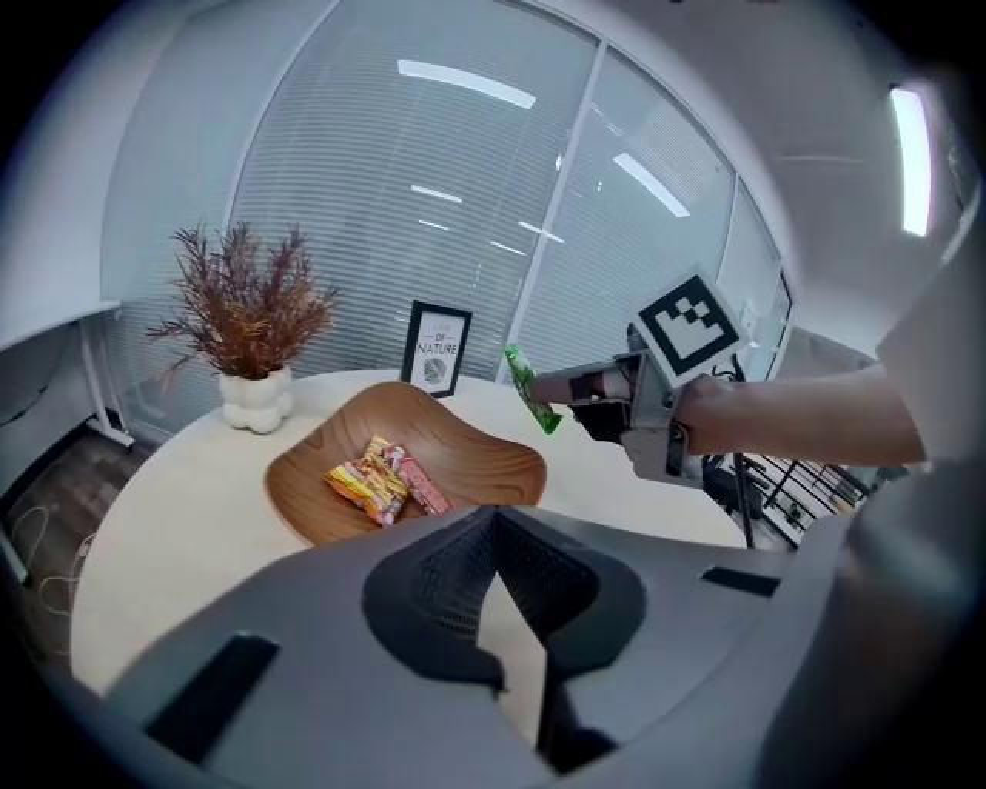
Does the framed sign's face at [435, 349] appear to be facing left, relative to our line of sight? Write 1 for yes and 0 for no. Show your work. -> Normal (right, down, forward): x=0.79, y=0.39, z=-0.47
Result: 0
